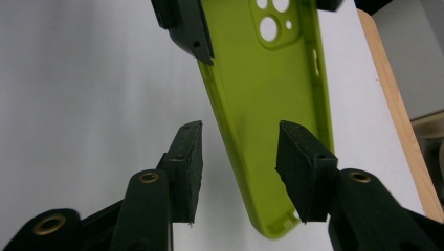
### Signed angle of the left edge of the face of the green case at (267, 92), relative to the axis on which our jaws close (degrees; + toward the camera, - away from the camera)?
27

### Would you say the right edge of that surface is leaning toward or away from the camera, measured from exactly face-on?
Away

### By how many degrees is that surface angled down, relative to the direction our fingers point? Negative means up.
-10

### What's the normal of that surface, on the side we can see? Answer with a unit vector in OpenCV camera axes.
[0.47, 0.13, -0.87]

